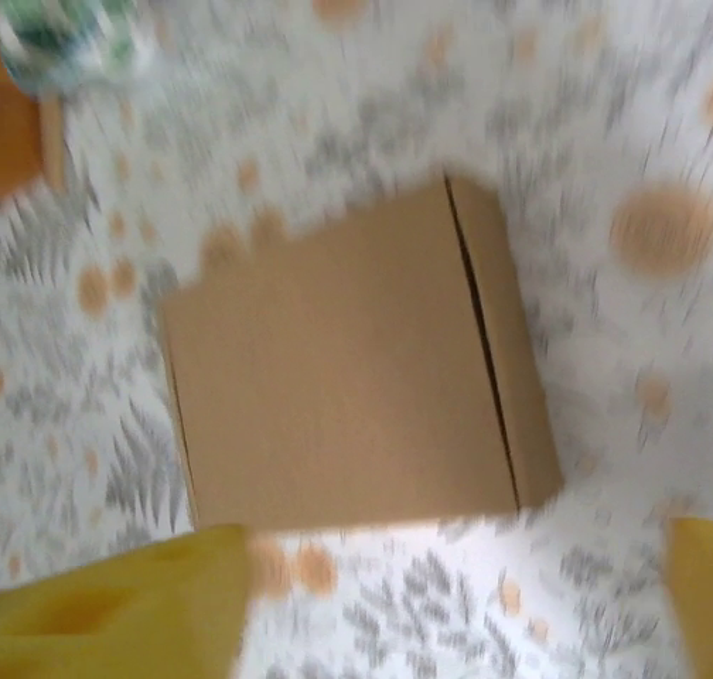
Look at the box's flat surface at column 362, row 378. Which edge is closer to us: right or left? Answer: Right
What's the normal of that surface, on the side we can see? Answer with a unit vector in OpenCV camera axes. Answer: (-0.62, 0.02, -0.78)
